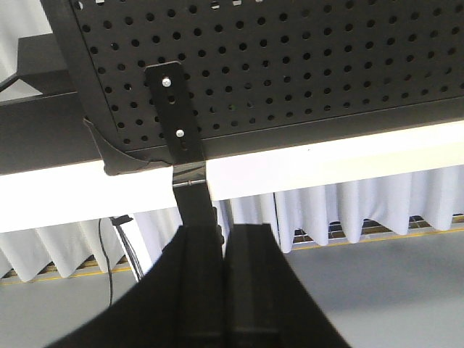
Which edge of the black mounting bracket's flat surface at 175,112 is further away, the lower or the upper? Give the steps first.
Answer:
Normal (right, down, forward): x=0.07, y=0.57, z=-0.82
Result: lower
